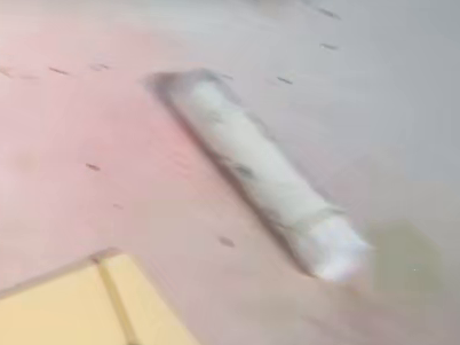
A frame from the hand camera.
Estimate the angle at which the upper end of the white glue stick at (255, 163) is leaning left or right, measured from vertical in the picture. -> Left by 40 degrees
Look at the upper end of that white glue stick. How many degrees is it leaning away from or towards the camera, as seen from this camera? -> Away by 25 degrees
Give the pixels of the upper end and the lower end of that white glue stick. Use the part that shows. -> (173, 65) and (351, 277)
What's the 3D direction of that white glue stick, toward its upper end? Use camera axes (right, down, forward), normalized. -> (-0.53, -0.73, 0.42)
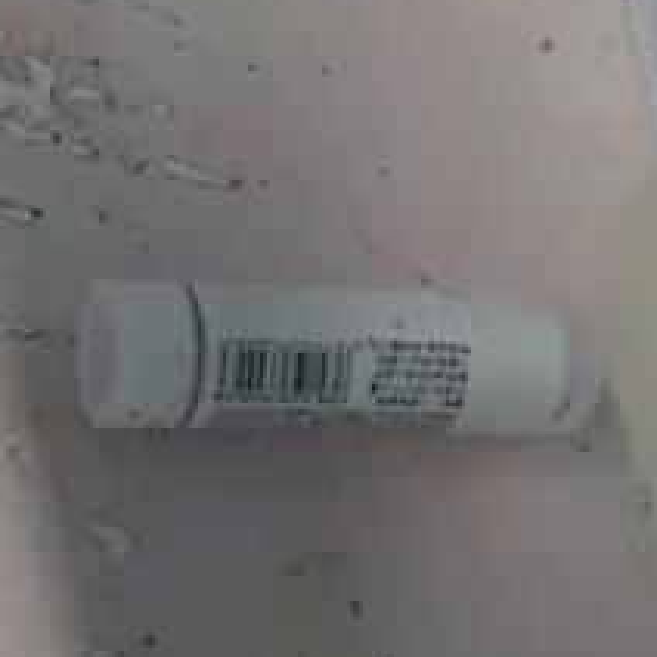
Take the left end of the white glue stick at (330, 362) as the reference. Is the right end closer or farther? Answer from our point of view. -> Farther
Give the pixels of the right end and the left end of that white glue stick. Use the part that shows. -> (594, 368) and (78, 356)
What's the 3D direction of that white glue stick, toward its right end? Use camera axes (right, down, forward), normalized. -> (0.91, 0.02, 0.41)
